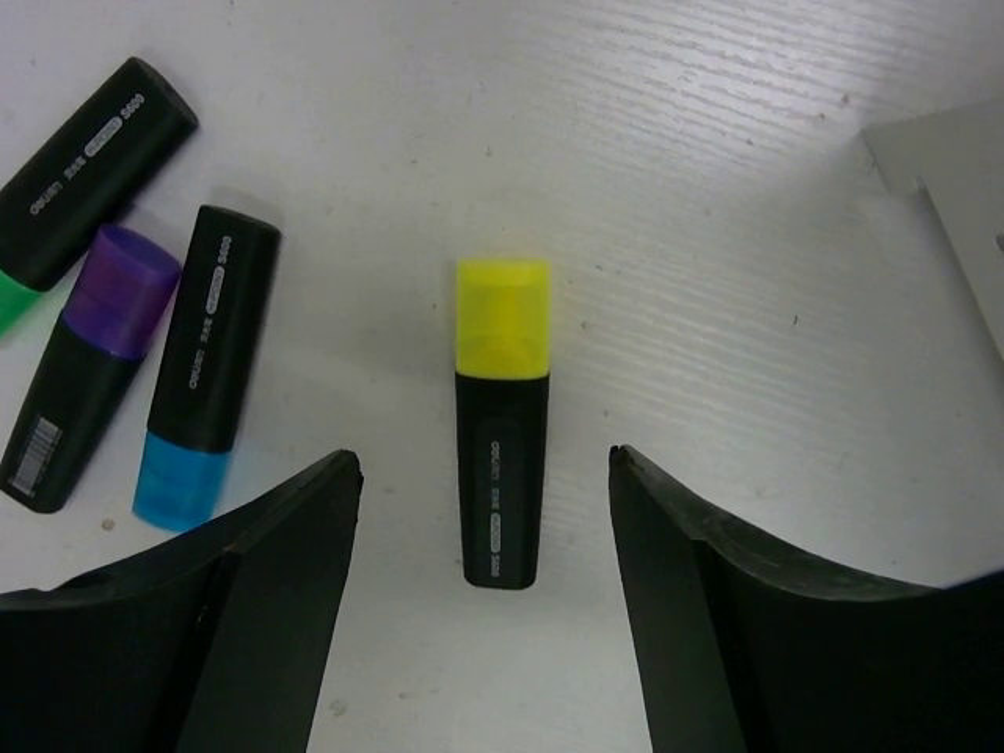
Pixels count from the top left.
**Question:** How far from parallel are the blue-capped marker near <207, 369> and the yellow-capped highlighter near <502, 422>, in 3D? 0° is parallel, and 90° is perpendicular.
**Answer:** 19 degrees

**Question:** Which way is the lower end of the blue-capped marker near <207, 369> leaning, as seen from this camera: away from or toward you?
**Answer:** Away from me

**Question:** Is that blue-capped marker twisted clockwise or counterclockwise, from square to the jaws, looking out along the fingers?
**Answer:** Clockwise

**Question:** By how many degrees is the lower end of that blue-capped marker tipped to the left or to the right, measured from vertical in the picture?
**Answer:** To the left by 14 degrees

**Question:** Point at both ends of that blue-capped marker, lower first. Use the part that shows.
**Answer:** <167, 529> and <247, 216>

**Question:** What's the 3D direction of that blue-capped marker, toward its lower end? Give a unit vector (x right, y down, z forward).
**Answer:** x=-0.35, y=0.91, z=0.23

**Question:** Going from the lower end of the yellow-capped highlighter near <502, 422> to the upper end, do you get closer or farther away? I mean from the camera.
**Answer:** Closer

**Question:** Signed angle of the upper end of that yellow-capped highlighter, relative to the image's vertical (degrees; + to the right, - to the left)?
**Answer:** 2

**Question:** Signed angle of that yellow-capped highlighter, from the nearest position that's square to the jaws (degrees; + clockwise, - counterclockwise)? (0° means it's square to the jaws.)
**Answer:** 3

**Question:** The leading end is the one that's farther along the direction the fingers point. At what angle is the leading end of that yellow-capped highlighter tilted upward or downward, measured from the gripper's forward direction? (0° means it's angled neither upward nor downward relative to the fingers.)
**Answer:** Upward by 58 degrees

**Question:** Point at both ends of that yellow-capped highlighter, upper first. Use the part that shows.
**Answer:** <507, 260> and <497, 588>

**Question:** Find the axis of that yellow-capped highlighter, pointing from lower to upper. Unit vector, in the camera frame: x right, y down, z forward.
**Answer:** x=0.03, y=-0.95, z=-0.30

